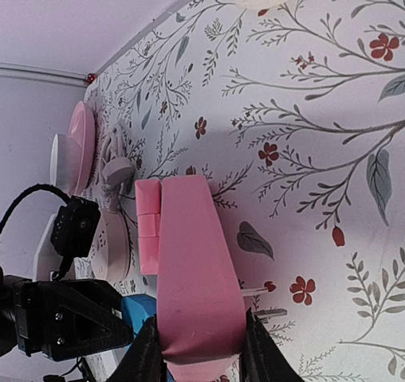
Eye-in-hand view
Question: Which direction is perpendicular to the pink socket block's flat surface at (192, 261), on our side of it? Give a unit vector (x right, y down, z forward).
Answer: (0.01, -0.89, -0.46)

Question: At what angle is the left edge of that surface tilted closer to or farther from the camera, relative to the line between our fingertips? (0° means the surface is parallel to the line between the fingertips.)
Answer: Closer by 2°

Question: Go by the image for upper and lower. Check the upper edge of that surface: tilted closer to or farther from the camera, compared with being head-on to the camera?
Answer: Farther

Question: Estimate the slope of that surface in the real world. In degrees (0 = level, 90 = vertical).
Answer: 72°

